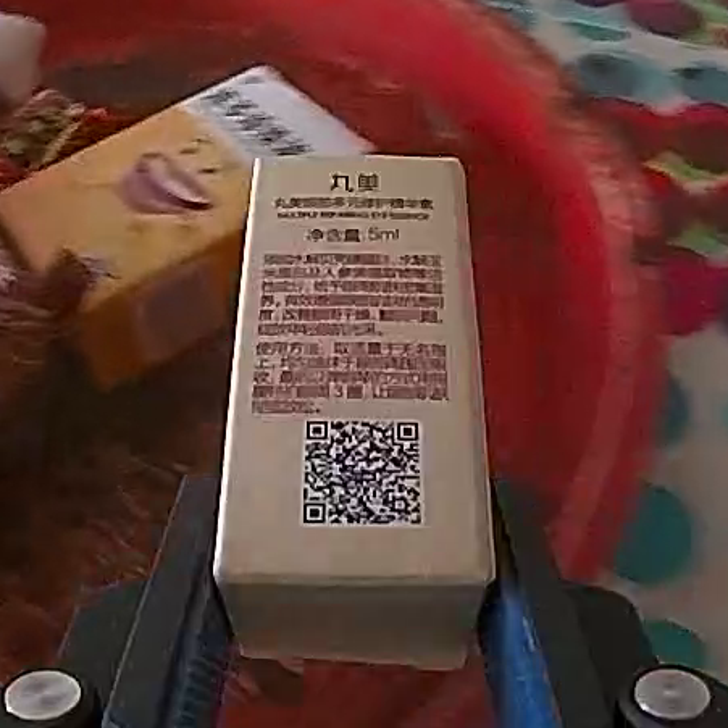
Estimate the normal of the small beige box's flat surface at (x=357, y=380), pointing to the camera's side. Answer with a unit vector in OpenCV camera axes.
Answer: x=-0.01, y=-0.54, z=-0.84
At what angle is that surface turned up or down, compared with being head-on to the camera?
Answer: 32 degrees up.
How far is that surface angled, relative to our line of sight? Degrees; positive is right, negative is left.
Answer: -1
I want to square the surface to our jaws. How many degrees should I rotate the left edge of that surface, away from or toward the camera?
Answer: Turn it 1 degree toward the camera.
